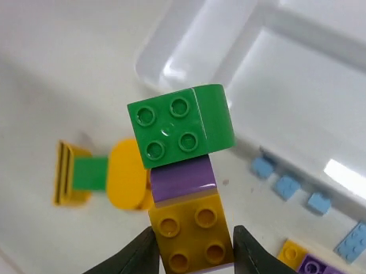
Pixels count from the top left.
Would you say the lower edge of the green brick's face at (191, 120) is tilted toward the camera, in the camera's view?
Yes
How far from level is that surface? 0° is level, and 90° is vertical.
20 degrees
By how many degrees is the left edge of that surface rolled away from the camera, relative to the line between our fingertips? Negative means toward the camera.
-3
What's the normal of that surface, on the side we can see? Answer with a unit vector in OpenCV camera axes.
(-0.04, -0.18, -0.98)
